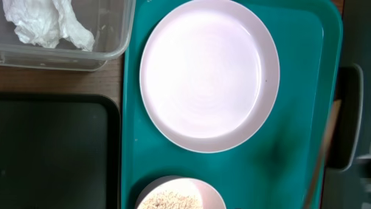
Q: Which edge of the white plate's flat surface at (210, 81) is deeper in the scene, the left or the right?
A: right
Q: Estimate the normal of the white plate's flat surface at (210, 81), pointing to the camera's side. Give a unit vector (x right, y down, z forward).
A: [0.40, 0.02, -0.92]
